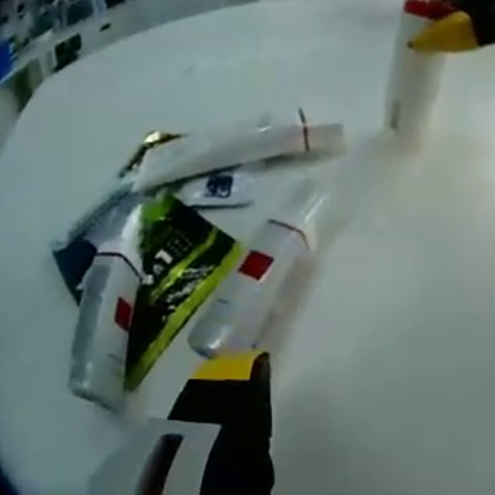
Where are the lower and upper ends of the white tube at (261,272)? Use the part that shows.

(207,359) and (322,188)

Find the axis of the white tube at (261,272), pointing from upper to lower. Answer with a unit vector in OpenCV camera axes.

(-0.57, 0.70, -0.42)

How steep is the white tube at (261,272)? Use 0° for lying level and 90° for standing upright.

0°

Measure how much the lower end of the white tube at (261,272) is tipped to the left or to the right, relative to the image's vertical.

Left by 34°

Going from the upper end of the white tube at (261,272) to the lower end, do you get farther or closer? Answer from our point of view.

Closer

